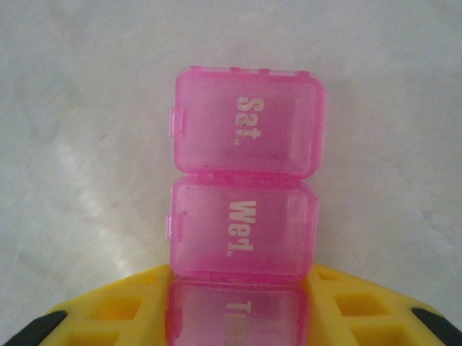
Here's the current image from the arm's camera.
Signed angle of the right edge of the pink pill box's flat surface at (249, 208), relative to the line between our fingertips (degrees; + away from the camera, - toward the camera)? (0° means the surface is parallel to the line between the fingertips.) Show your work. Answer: Normal (right, down, forward): x=-0.02, y=0.00, z=-1.00
Line between the fingertips: x=1.00, y=-0.01, z=0.00
Result: -1
